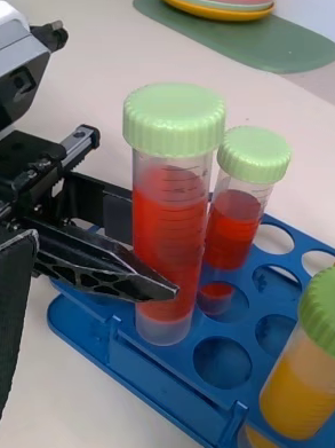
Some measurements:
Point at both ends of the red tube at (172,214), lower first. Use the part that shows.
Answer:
(174,345) and (170,84)
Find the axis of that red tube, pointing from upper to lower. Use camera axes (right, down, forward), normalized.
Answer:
[0.02, 0.74, 0.67]
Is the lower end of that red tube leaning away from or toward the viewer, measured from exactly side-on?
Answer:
away
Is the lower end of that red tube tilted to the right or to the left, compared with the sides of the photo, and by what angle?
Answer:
right by 1 degree
